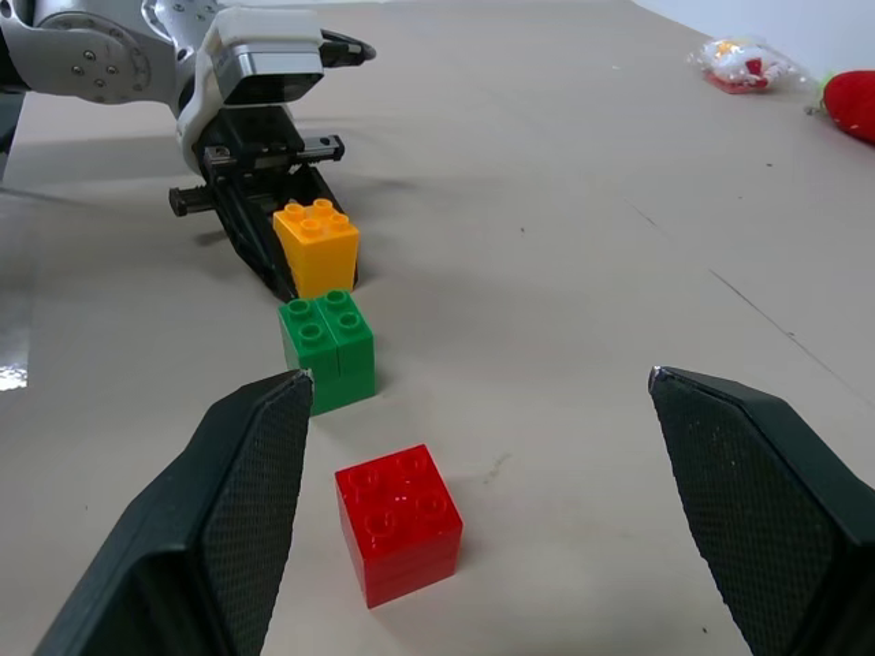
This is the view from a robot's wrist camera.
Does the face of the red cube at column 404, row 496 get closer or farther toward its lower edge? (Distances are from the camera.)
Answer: closer
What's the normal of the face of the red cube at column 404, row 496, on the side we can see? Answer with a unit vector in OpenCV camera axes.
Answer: x=0.00, y=-0.72, z=-0.69
